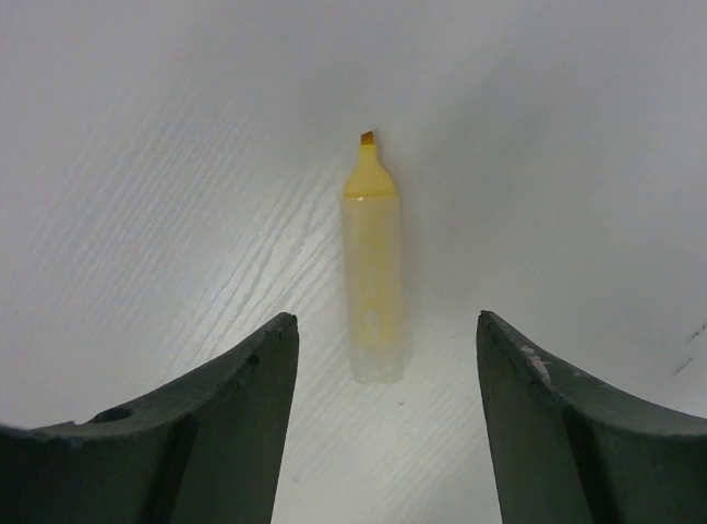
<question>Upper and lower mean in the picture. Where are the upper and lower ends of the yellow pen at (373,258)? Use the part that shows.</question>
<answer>(368,132) and (378,383)</answer>
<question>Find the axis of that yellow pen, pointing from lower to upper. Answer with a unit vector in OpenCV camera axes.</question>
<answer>[-0.05, -0.97, -0.23]</answer>
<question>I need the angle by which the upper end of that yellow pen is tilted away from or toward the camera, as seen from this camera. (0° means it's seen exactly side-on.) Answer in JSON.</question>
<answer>{"direction": "toward", "degrees": 14}</answer>
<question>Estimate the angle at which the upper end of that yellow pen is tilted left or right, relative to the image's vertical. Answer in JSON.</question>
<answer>{"direction": "left", "degrees": 2}</answer>
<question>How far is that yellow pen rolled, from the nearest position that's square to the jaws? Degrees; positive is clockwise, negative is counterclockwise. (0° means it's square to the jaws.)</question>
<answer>-2</answer>
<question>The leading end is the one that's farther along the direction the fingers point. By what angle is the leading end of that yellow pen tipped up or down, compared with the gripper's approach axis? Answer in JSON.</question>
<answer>{"direction": "up", "degrees": 53}</answer>
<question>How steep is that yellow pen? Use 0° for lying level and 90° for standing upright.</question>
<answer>5°</answer>
